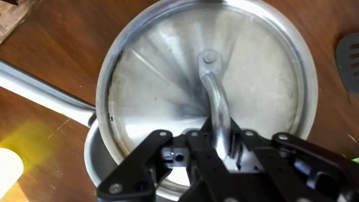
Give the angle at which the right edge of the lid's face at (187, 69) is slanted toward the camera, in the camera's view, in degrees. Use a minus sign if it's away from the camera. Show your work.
Normal (right, down, forward): [0.00, 0.17, -0.99]
Result: -2
